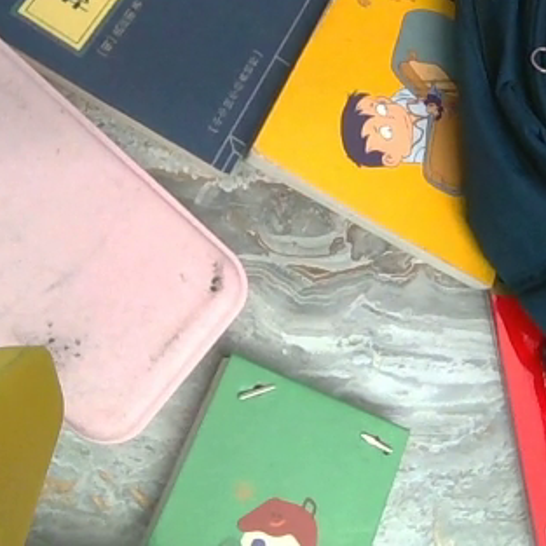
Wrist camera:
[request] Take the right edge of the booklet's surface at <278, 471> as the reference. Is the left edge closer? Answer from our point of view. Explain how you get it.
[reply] Normal (right, down, forward): x=0.27, y=-0.07, z=-0.96
Result: Yes.
